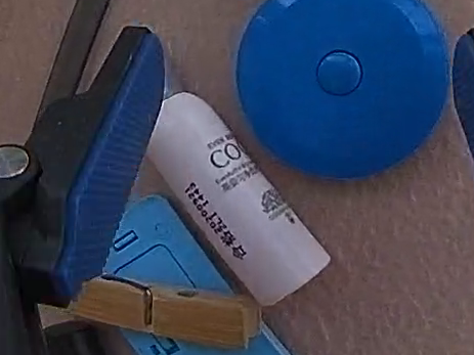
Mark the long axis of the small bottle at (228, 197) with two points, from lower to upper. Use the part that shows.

(302, 287) and (158, 103)

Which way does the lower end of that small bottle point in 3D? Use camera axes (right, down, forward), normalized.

[0.60, 0.80, -0.10]

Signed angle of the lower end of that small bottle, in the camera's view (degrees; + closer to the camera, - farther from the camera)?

5

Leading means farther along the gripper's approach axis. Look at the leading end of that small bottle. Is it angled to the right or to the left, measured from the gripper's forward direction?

to the left

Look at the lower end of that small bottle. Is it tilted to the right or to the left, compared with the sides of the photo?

to the right

